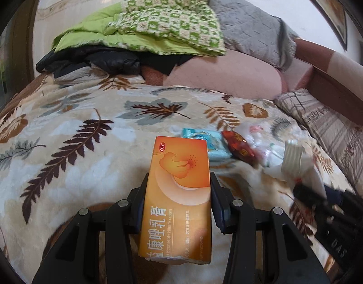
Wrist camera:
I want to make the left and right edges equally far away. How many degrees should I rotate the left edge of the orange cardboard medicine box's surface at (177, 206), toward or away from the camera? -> Turn it away from the camera by 6°.
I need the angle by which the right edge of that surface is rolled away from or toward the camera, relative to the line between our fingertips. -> Away from the camera by 6°.
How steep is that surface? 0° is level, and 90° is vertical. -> 10°.
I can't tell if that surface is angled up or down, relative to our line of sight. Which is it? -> Up.
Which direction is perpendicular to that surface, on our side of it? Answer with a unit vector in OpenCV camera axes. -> x=0.12, y=-0.66, z=-0.74
